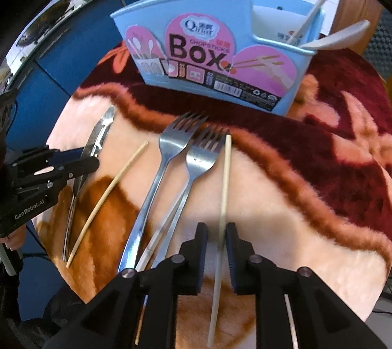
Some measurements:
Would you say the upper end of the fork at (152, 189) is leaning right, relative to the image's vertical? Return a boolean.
true

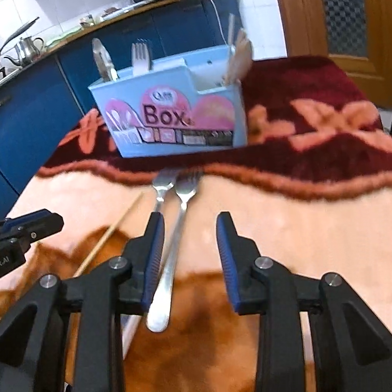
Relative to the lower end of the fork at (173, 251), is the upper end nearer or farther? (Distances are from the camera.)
farther

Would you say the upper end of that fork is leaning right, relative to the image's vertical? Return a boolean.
true

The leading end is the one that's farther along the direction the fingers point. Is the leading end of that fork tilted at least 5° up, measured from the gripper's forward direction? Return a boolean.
true

